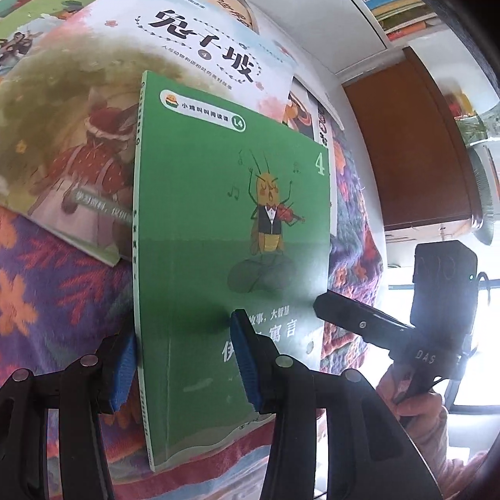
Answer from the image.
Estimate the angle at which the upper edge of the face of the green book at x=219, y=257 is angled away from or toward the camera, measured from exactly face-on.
Toward by 3°.
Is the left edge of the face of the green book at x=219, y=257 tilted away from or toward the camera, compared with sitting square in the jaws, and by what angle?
Toward by 28°.
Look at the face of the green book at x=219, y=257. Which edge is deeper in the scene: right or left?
Right.
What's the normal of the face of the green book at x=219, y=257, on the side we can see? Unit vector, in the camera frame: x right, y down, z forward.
(0.69, 0.01, -0.72)
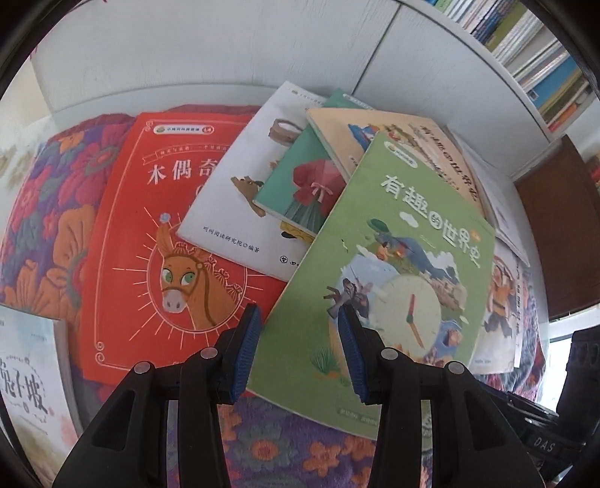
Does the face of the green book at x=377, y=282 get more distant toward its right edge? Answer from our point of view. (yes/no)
Yes.
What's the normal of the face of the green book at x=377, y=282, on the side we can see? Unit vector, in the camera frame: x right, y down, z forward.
(0.19, -0.30, -0.93)
